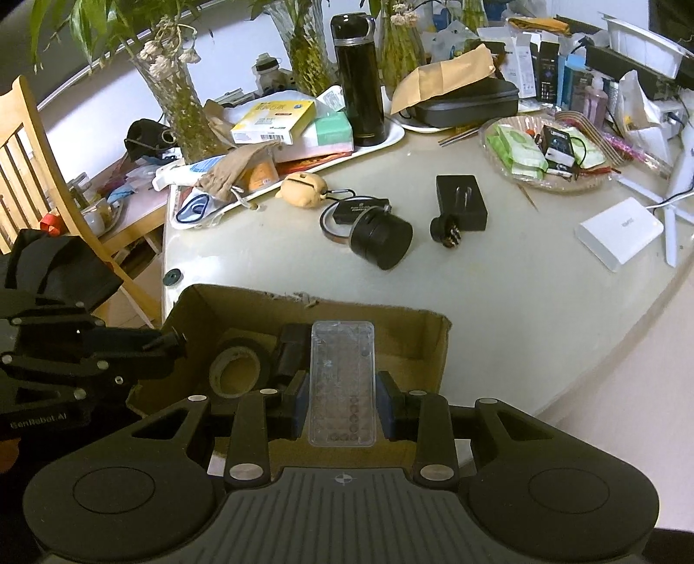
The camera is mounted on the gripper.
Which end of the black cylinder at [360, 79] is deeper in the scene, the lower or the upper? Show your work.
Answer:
Ends: upper [350, 13]; lower [369, 146]
Axis, lower to upper (right, down, forward): [-0.14, -0.64, -0.76]
Result: lower
